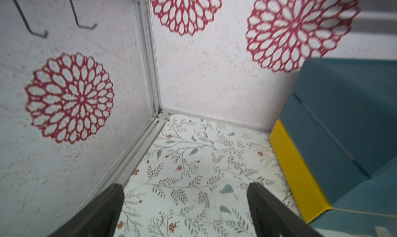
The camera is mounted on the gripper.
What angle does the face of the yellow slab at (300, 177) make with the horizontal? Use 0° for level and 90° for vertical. 87°
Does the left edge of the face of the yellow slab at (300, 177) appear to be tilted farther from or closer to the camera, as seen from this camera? Farther from the camera
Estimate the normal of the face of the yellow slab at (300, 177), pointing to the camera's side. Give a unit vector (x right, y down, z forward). [-0.99, -0.11, 0.00]
